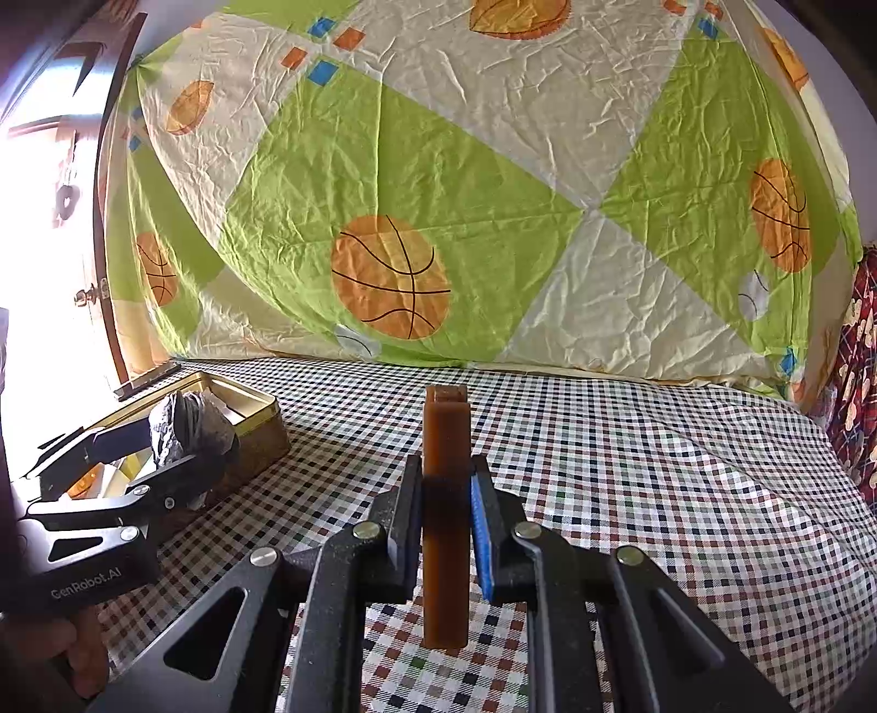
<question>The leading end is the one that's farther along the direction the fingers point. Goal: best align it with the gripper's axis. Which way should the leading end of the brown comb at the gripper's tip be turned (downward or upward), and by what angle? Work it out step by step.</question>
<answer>Ends: upper (x=447, y=385); lower (x=444, y=651)
Axis, lower to upper (right, down, forward): x=0.01, y=-0.94, z=0.34
Fingers: x=0.01, y=-0.19, z=0.98
Result: turn it 59° down</answer>
